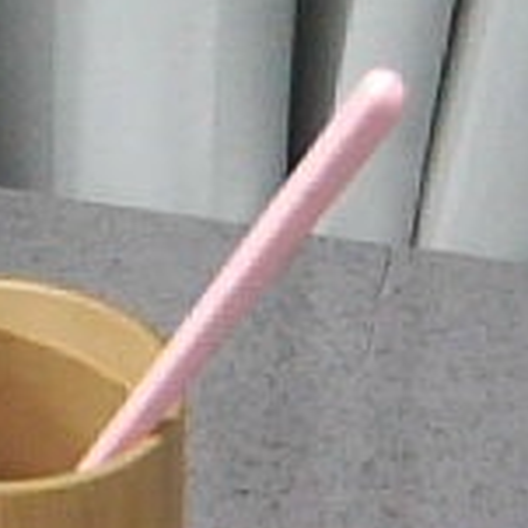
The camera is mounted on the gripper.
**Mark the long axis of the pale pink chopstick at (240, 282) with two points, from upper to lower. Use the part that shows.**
(398, 76) and (89, 478)

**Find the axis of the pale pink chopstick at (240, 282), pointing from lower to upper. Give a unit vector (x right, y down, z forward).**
[0.50, -0.63, -0.60]

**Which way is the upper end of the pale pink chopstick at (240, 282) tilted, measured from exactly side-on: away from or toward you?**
Toward me.

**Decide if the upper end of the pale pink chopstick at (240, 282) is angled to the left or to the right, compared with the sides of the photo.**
To the right.

